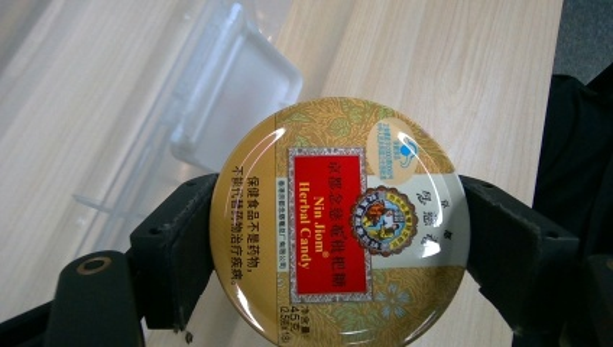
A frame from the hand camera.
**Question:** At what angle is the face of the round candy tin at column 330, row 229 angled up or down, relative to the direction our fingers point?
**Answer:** Up by 25°.

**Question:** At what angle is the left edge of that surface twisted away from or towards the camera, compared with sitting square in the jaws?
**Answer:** Towards the camera by 1°.

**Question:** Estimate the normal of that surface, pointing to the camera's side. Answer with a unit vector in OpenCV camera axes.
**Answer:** x=0.01, y=-0.13, z=-0.99

